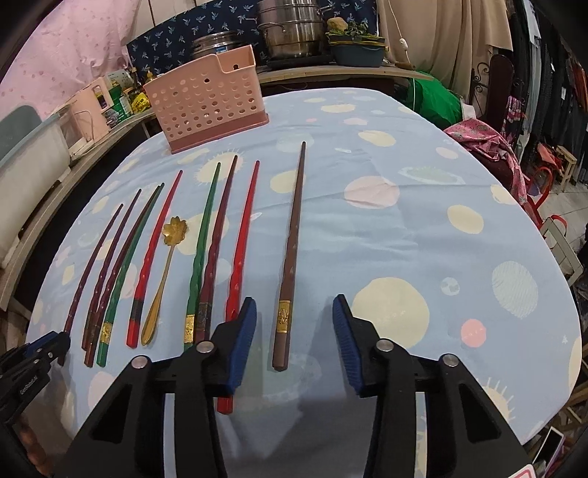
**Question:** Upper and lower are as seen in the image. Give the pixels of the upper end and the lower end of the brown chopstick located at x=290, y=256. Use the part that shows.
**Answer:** x=304, y=141 and x=277, y=371

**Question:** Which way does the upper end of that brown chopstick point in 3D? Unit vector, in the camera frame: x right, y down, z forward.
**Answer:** x=0.08, y=-0.75, z=0.66

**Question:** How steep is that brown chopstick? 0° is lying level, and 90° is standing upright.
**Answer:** 1 deg

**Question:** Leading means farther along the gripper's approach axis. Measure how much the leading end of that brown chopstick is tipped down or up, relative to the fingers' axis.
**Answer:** up by 36 deg

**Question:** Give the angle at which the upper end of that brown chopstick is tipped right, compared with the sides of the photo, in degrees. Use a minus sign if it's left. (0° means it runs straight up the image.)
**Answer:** 7

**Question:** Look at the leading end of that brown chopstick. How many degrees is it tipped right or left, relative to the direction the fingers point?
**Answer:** right by 6 deg

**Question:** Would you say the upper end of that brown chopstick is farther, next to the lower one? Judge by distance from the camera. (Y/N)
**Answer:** Y

